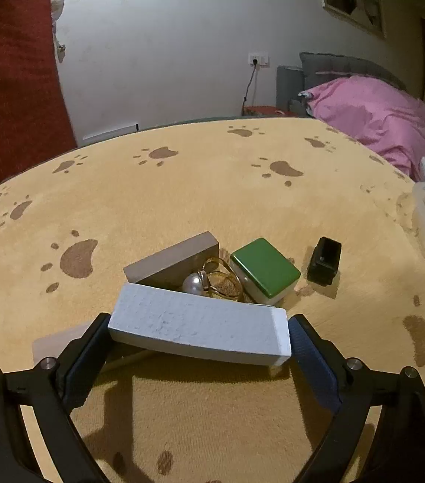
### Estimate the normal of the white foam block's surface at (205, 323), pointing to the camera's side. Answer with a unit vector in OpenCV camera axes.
[0.12, -0.75, -0.66]

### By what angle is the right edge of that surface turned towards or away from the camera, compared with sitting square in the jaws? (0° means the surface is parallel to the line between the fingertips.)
4 degrees away from the camera

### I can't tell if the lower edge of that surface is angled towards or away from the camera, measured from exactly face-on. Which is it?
Towards the camera

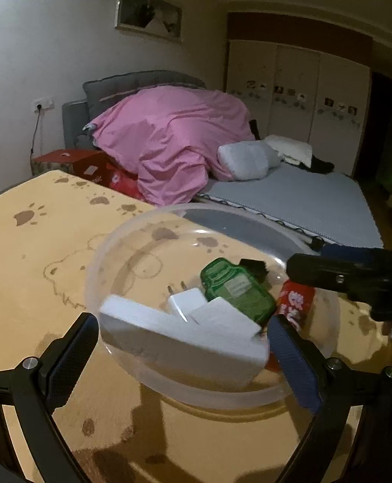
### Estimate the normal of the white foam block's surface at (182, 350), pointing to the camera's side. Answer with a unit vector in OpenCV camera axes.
[-0.19, 0.45, -0.88]

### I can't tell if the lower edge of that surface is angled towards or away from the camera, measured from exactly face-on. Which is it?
Away from the camera

